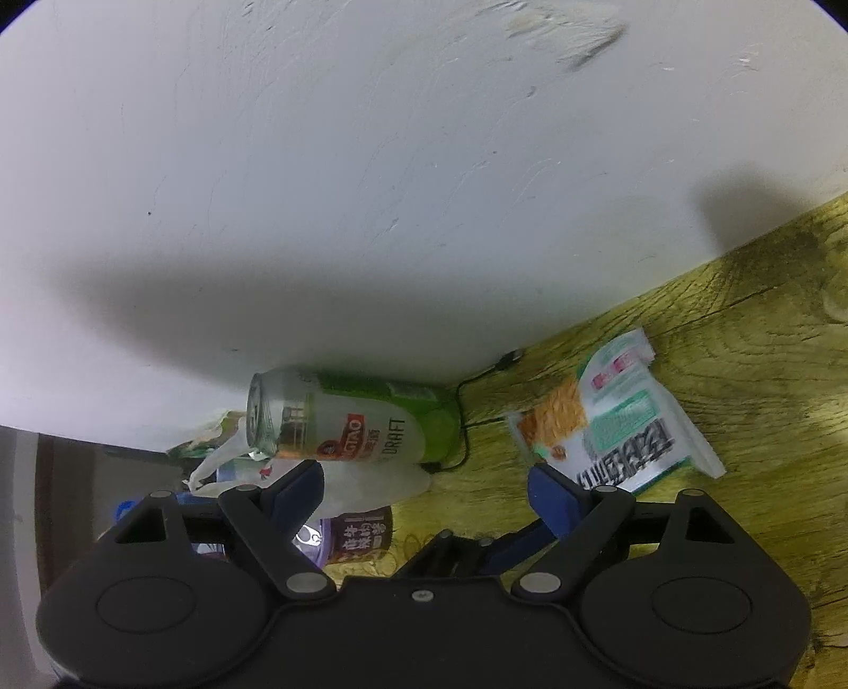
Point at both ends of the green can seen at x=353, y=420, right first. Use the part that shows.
x=460, y=430 and x=247, y=408
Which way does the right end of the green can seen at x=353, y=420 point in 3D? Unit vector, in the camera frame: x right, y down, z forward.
(0.84, 0.19, 0.51)
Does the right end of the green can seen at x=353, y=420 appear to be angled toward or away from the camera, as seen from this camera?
Away from the camera
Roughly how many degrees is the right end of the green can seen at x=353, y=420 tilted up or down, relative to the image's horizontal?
Down by 6°
